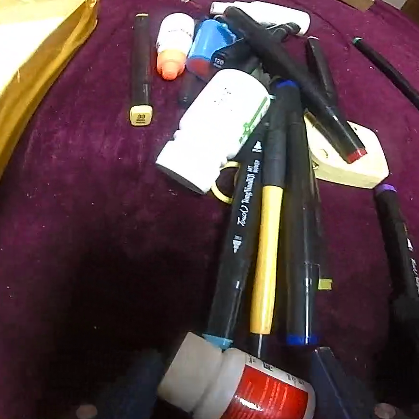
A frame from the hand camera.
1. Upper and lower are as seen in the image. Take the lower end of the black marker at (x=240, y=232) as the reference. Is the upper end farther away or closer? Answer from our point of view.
farther away
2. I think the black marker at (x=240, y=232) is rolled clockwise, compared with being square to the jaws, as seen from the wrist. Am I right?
yes
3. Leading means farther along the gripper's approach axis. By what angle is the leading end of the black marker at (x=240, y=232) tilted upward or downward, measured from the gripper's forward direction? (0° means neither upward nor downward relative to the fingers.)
up by 64 deg
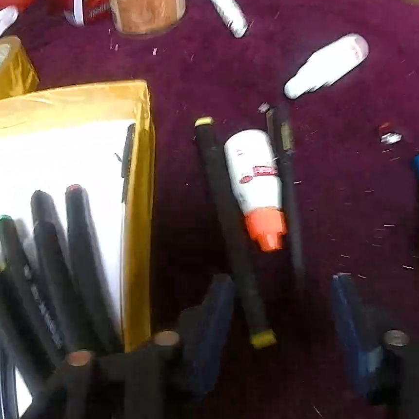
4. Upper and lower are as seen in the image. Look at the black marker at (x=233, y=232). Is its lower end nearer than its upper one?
yes
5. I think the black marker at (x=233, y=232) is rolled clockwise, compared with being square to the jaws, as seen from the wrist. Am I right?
no
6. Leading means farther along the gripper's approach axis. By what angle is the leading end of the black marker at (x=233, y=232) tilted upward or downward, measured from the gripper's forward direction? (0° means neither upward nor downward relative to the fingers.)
up by 51 deg
